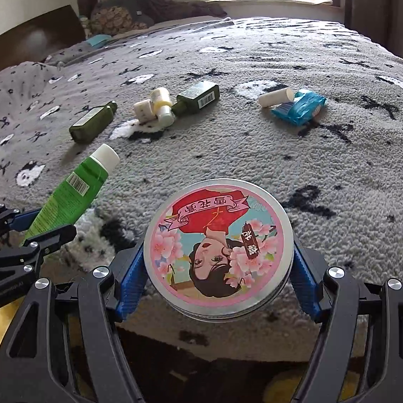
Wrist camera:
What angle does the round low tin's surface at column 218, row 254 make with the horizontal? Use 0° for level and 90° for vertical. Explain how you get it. Normal (right, down, forward): [-0.22, -0.55, -0.81]
Up: [-0.19, -0.58, -0.79]
Result: 3 deg
